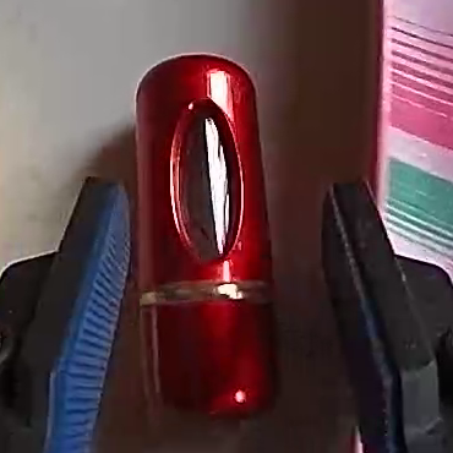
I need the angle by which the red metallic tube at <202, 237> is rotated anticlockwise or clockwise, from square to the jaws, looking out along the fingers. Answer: 5 degrees anticlockwise
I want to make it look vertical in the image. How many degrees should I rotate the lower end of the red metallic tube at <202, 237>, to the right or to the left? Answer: turn it 3 degrees to the left
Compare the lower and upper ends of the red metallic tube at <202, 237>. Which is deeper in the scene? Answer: the upper end
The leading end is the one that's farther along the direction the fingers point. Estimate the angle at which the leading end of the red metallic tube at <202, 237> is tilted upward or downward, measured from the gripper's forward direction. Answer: 49 degrees upward
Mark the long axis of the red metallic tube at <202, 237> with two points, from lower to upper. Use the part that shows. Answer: <213, 418> and <193, 55>
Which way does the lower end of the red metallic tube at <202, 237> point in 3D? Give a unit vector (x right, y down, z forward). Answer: [0.06, 0.99, -0.15]
